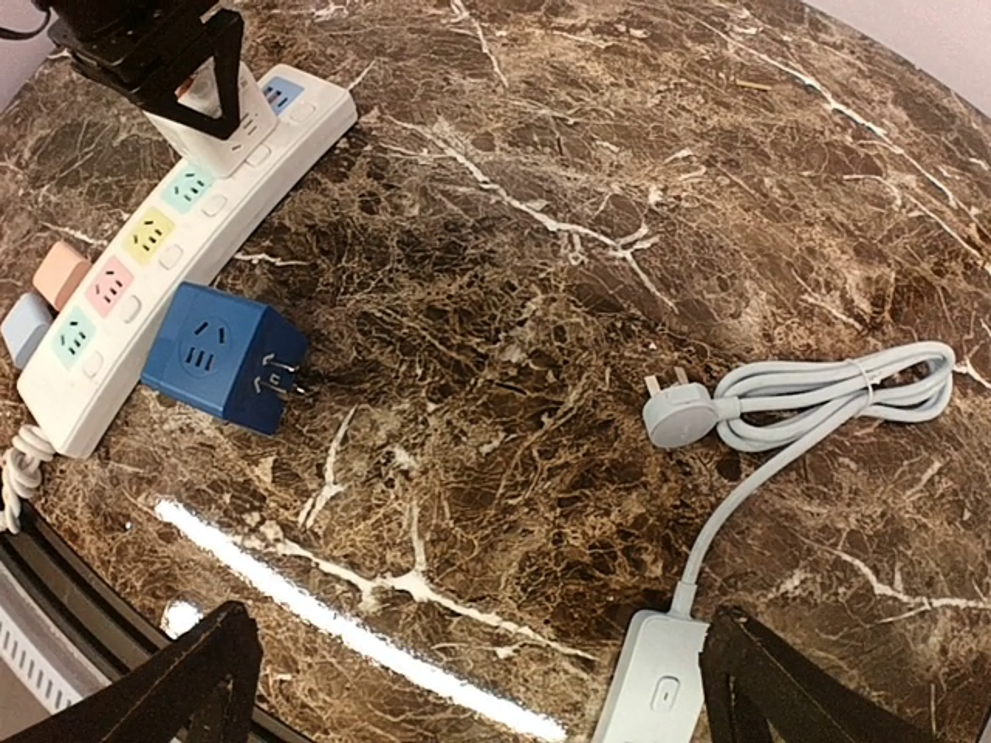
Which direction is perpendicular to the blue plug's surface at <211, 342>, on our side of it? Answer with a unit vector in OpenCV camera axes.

x=-0.02, y=-0.26, z=-0.97

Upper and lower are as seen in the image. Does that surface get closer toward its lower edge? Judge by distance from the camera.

yes

